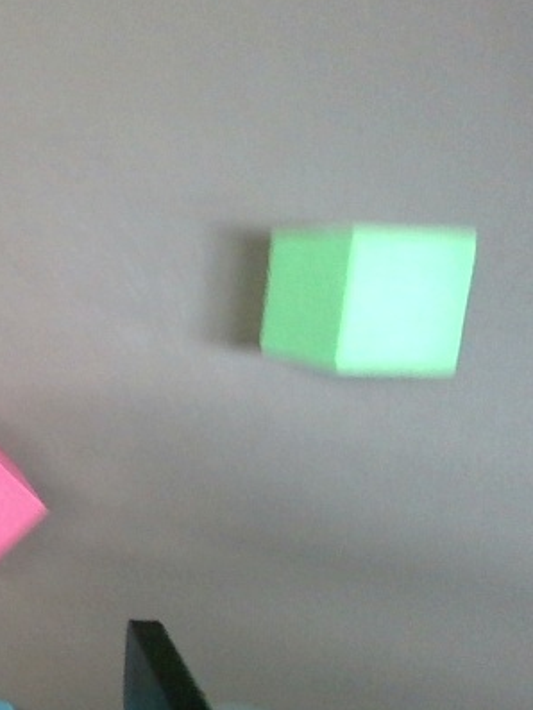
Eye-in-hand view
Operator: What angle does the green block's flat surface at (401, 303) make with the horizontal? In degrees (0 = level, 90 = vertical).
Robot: 5°.
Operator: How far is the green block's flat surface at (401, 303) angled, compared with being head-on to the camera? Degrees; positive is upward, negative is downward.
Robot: -9
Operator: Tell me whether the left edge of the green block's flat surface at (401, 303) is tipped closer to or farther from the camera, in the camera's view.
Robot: Closer to the camera.
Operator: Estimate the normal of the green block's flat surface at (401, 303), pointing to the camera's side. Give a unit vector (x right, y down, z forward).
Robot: x=0.45, y=0.19, z=-0.87
